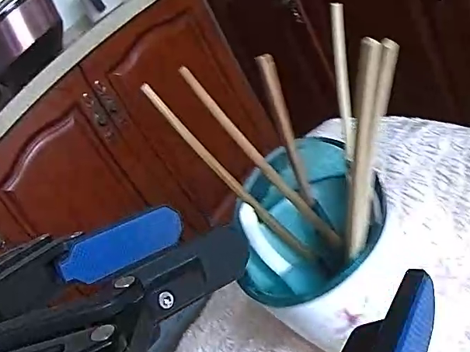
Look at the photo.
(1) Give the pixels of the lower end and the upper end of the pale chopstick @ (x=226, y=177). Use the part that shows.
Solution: (x=318, y=265) and (x=142, y=84)
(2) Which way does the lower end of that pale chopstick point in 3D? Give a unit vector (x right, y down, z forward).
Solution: (0.68, 0.66, 0.32)
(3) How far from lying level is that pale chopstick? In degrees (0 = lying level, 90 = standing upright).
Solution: 80°
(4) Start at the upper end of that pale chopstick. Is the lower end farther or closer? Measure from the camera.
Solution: farther
